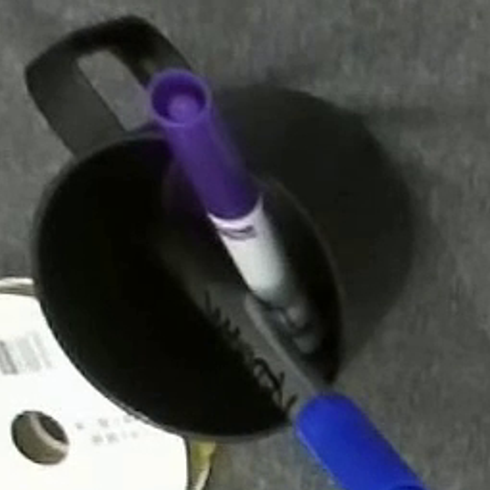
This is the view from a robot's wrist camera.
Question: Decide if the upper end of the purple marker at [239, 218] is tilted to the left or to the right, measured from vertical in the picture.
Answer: to the left

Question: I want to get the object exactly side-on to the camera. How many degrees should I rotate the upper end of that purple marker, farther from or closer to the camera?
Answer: turn it farther from the camera by 55°

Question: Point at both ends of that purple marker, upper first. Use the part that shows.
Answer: [160, 72] and [312, 352]

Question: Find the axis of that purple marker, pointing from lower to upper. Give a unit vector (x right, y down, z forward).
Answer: (-0.25, -0.51, -0.83)

